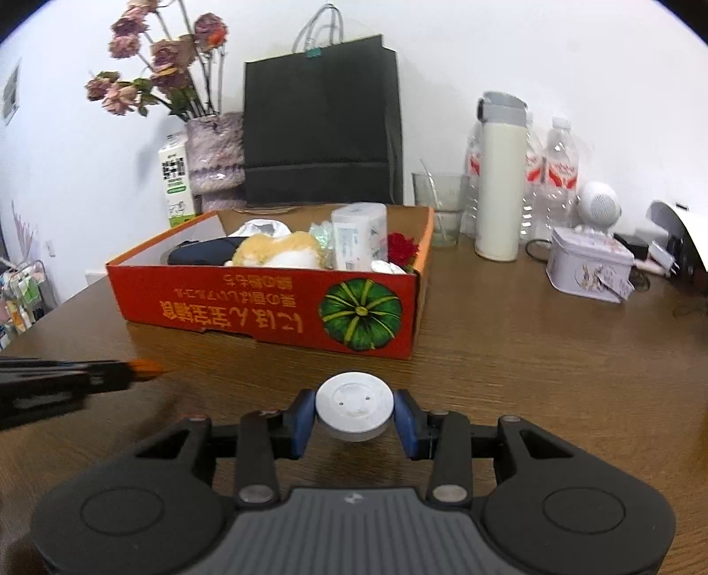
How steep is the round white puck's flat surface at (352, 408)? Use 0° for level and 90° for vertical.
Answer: 6 degrees
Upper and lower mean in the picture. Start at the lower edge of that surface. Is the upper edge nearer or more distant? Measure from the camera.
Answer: more distant
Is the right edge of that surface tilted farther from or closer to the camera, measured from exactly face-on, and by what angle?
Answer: closer to the camera by 4 degrees
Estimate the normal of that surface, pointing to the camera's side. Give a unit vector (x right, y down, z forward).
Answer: (-0.05, -0.86, -0.51)
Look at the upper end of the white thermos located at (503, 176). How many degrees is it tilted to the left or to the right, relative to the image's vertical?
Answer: to the right by 4 degrees
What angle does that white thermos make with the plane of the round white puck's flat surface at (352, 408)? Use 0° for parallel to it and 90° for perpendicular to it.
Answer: 84 degrees
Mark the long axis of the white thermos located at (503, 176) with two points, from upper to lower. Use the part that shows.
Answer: (504, 92) and (494, 261)
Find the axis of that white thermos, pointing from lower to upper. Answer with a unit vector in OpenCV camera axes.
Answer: (-0.04, -0.90, -0.43)
